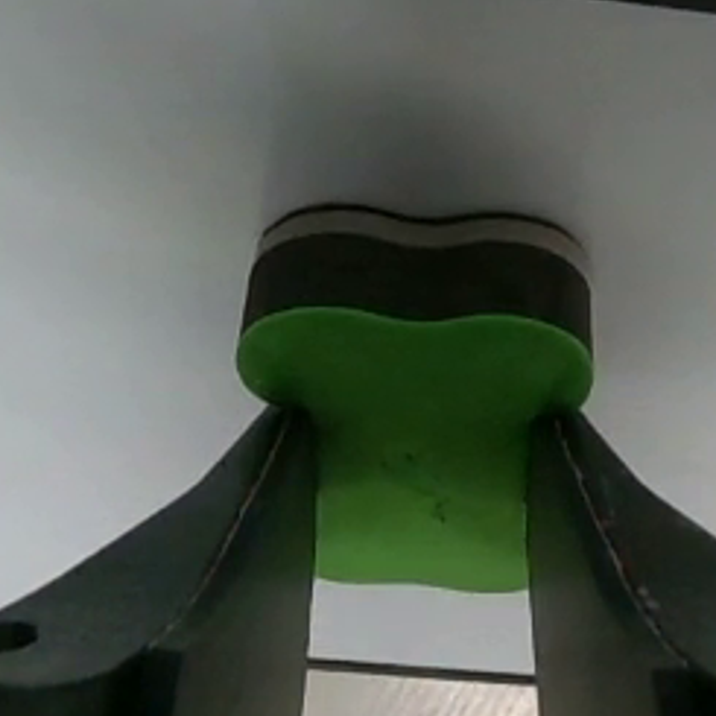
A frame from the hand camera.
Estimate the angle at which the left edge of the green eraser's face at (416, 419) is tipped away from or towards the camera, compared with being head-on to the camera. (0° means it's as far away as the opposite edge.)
Away from the camera by 5 degrees
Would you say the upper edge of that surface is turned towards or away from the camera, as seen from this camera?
Towards the camera
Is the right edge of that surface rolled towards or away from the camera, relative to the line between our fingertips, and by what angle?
Towards the camera by 3 degrees
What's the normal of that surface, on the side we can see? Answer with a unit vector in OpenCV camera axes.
[-0.09, 0.73, -0.67]
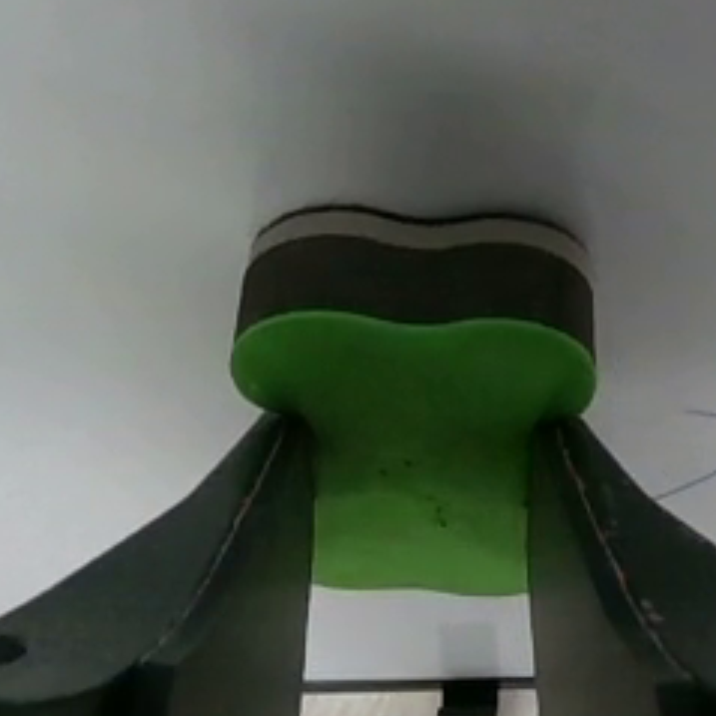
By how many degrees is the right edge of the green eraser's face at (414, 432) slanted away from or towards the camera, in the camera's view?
Towards the camera by 6 degrees
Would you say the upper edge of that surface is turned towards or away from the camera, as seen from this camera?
Towards the camera
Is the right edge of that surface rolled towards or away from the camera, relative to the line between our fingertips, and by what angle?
Towards the camera by 3 degrees
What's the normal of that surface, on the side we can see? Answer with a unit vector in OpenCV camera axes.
[-0.09, 0.80, -0.60]
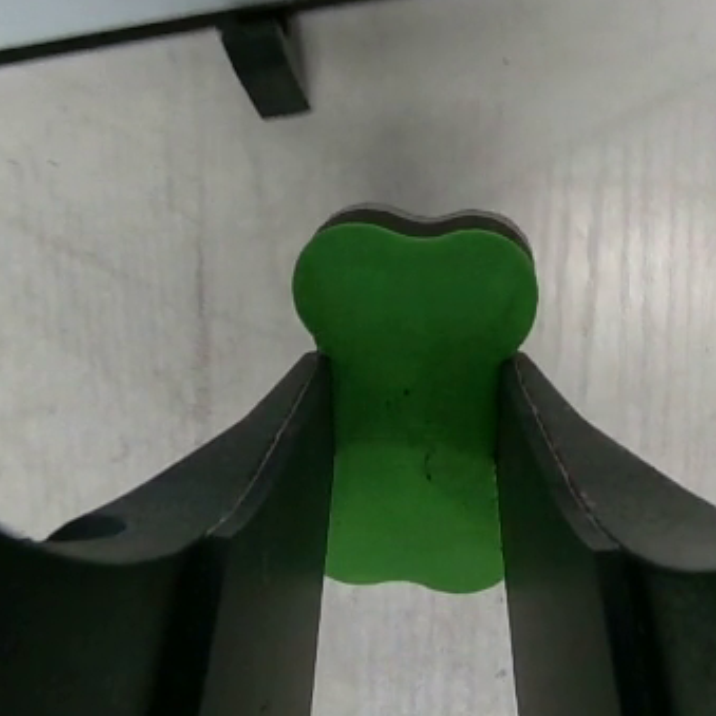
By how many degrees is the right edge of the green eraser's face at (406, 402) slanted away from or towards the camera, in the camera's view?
Towards the camera by 3 degrees
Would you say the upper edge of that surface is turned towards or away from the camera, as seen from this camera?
Towards the camera
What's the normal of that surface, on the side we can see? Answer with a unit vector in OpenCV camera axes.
[-0.10, 0.42, -0.90]
